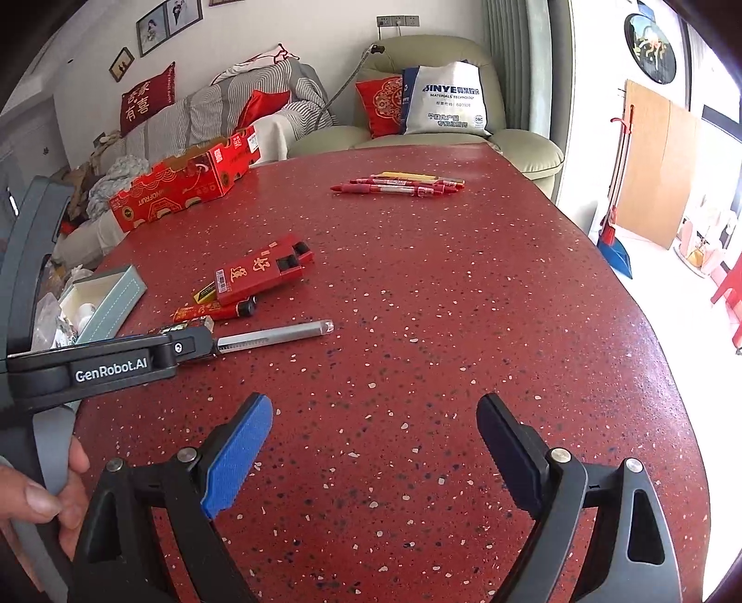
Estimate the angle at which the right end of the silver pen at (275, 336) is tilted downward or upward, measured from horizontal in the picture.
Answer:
10 degrees upward.
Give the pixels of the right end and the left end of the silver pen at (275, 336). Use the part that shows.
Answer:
(333, 325) and (216, 346)
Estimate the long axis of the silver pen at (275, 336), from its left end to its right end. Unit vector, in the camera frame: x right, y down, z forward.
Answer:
(0.98, -0.17, 0.07)
